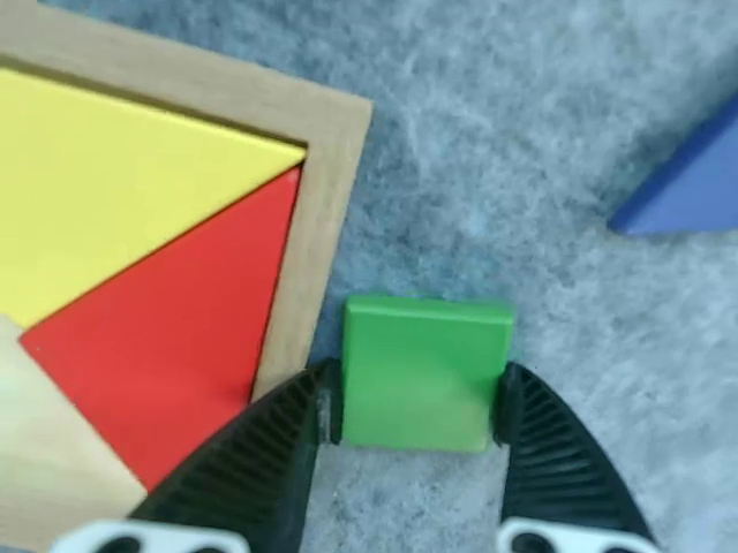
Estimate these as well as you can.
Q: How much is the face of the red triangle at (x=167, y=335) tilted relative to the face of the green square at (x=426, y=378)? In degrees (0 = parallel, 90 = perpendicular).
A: 2°.
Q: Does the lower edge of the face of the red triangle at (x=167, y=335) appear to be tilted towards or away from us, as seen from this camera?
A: Away.
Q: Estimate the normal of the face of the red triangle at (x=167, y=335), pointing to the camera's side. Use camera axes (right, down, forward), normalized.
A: x=-0.04, y=0.36, z=-0.93
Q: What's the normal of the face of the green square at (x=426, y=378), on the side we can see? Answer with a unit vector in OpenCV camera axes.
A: x=-0.05, y=0.38, z=-0.92
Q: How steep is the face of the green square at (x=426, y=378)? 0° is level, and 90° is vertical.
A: 3°.
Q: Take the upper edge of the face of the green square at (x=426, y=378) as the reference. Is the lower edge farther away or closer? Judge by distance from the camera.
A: Farther away.
